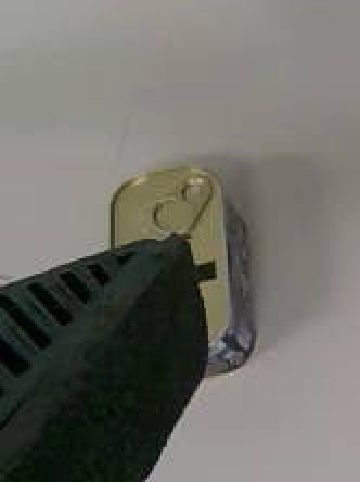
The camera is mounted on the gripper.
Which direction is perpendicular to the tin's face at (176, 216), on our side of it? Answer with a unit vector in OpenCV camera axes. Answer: [-0.45, -0.26, -0.86]
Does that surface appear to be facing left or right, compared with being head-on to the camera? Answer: Left
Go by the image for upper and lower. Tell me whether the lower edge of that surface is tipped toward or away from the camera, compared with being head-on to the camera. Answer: Toward the camera
